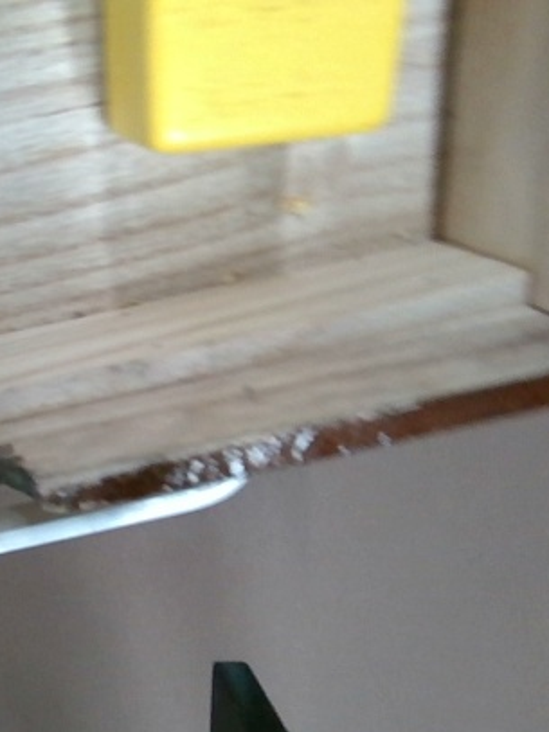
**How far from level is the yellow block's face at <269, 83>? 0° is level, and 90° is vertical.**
4°

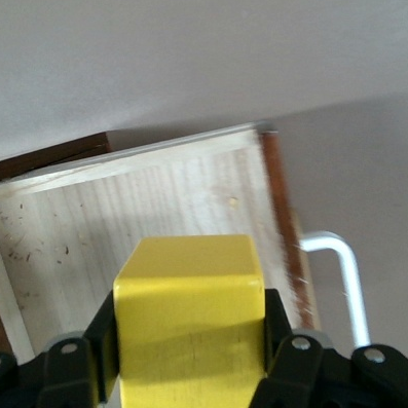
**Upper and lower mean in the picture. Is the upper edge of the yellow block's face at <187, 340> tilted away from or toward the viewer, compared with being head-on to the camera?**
toward

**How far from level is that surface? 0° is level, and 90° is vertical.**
15°

